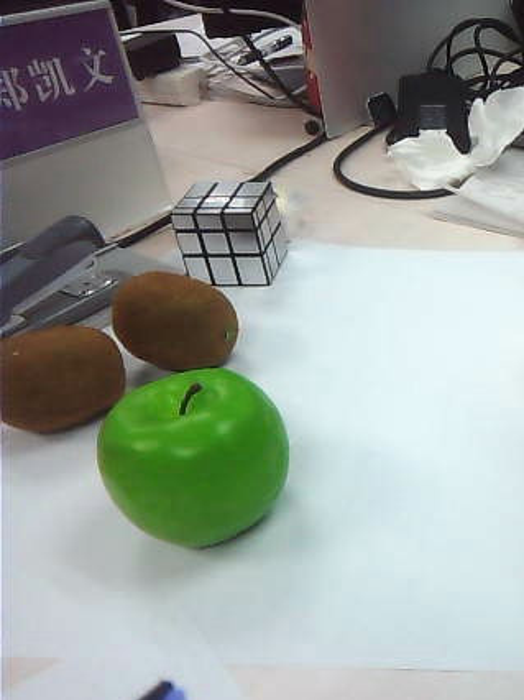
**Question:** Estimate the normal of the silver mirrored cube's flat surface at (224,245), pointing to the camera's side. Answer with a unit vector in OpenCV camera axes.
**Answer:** (-0.25, 0.55, -0.80)

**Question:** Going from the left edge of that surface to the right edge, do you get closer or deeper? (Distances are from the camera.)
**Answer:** closer

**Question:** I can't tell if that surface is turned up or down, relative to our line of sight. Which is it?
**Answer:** down

